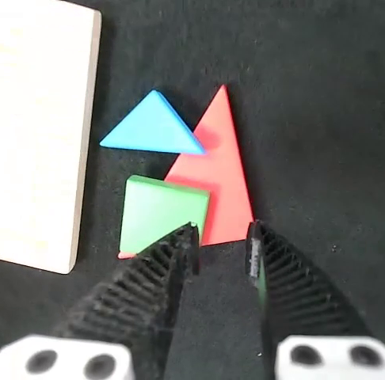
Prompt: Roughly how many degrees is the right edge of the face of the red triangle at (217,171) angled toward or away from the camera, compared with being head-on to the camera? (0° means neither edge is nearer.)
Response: 5° toward

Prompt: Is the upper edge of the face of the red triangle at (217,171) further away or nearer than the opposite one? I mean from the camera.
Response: Nearer

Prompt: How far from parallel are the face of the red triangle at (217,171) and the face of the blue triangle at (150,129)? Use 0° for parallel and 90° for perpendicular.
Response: 4°

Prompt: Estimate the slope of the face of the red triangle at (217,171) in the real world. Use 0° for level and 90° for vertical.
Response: 2°

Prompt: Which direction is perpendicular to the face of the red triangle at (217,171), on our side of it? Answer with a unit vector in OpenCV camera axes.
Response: x=-0.14, y=0.33, z=-0.93

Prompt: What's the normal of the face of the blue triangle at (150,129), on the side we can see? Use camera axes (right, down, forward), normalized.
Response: x=-0.20, y=0.35, z=-0.92

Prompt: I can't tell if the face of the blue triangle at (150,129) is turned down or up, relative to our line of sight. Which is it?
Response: Down

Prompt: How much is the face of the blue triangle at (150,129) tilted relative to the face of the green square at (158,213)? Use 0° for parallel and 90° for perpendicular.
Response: 3°

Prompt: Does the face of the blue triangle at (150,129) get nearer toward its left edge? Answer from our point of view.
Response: No

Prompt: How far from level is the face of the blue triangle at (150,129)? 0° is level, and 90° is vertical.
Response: 5°

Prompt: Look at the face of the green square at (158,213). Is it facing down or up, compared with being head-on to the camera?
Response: Down

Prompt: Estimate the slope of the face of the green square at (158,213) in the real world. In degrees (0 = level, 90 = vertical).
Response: 3°

